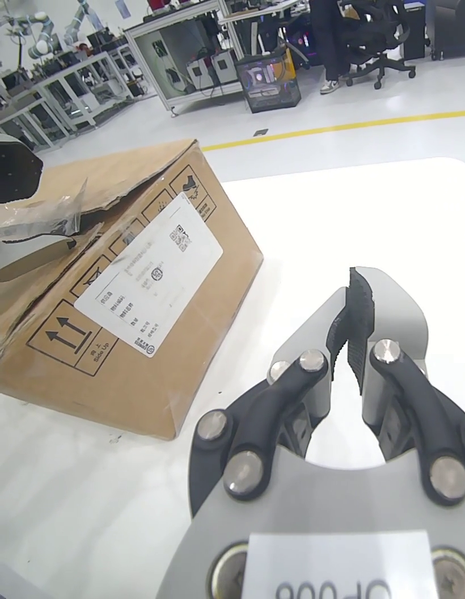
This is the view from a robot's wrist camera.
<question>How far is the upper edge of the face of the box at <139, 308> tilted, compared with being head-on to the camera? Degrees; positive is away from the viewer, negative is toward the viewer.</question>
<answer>-7</answer>
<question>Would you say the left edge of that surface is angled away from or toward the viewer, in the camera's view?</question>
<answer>Toward.</answer>
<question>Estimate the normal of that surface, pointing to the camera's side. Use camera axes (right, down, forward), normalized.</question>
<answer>[0.77, 0.08, -0.63]</answer>
